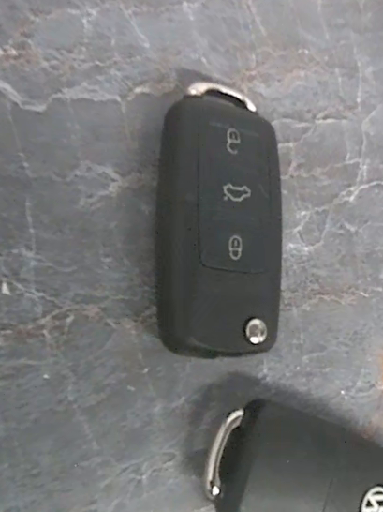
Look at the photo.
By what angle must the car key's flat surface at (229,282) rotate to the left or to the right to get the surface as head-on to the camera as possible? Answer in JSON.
{"turn": "left", "degrees": 25}

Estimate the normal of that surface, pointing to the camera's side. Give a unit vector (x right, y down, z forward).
(0.36, -0.13, -0.92)

